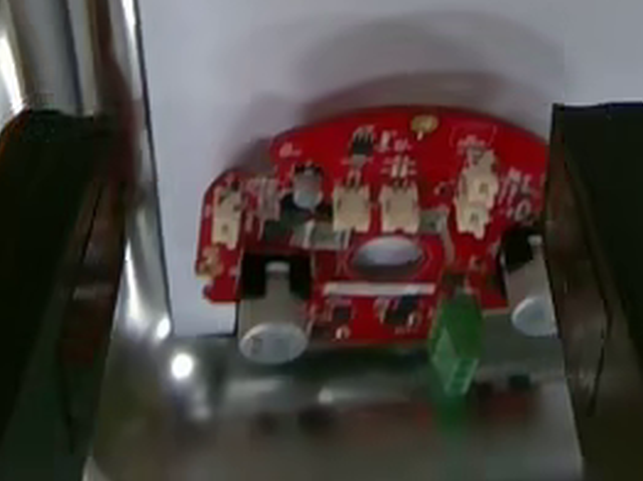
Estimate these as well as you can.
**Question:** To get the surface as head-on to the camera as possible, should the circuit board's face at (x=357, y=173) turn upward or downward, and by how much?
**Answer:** turn it 55 degrees up

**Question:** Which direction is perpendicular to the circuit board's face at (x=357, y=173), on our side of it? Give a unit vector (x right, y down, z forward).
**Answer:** x=0.07, y=0.84, z=-0.53

